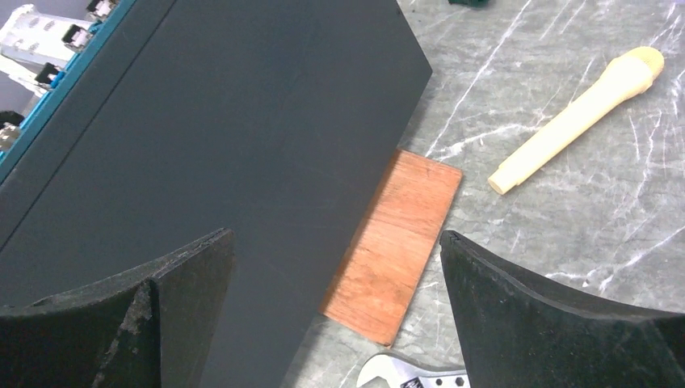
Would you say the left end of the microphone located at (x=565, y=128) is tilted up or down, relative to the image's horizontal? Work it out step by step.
Ends: left (x=493, y=188); right (x=658, y=51)
Result: Down
